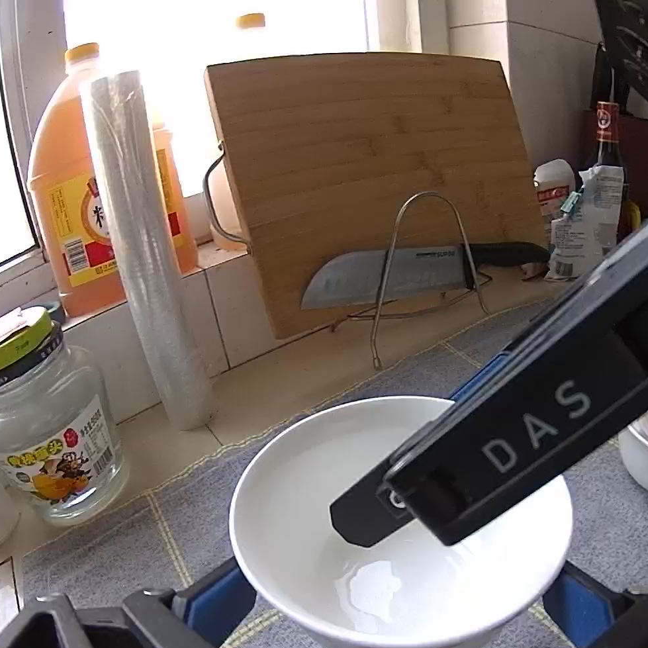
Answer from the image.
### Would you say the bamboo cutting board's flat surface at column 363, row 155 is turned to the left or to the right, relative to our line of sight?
right

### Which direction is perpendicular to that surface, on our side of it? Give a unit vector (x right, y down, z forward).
(0.44, -0.01, -0.90)

